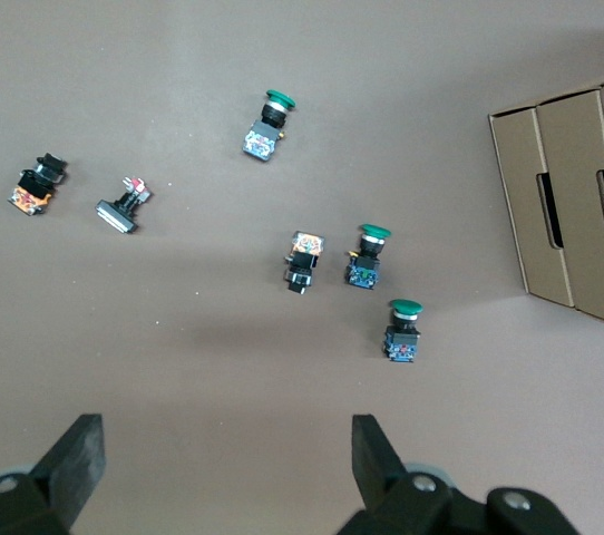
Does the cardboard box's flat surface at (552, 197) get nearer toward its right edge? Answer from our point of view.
yes
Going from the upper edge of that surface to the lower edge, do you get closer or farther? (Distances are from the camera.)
farther
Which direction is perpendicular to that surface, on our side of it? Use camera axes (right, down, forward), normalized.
[-0.95, 0.31, -0.08]
